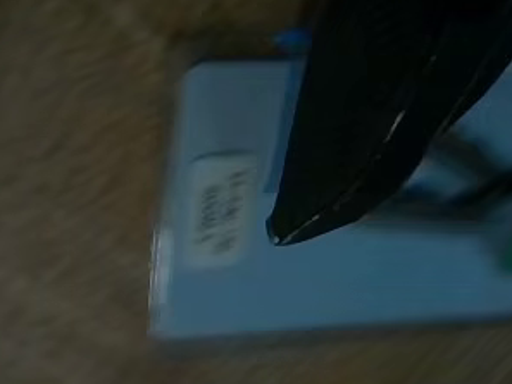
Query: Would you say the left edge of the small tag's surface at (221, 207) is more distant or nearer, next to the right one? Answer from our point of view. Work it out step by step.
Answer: Normal (right, down, forward): x=0.35, y=0.40, z=-0.85
Result: Nearer.
